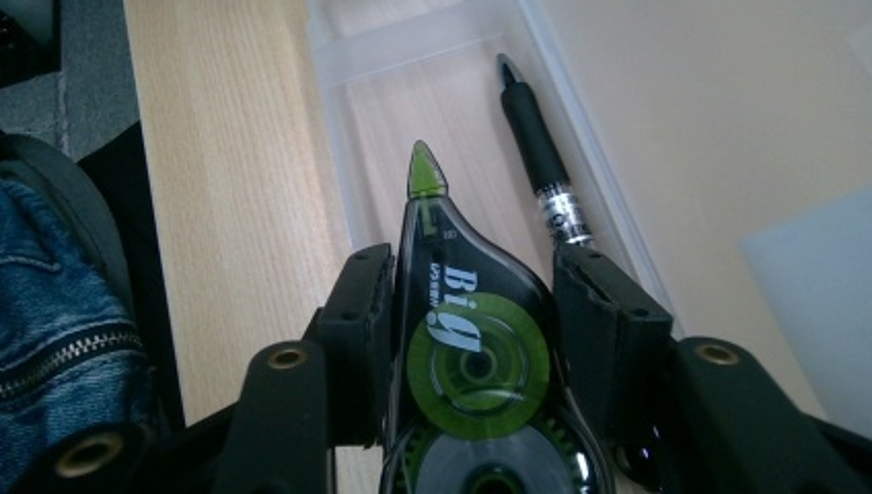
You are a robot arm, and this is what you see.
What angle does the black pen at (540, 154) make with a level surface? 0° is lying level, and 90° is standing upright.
0 degrees

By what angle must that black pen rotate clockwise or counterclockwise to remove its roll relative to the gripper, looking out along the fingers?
turn it 18 degrees CW

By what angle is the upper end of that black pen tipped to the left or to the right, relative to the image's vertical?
21 degrees left

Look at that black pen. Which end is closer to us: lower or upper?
lower

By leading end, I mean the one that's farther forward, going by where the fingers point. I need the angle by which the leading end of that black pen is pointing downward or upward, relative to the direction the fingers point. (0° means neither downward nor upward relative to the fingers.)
53 degrees up

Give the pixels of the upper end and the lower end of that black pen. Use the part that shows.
(500, 54) and (577, 251)

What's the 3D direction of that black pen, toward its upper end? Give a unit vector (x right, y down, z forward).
x=-0.25, y=-0.91, z=0.31

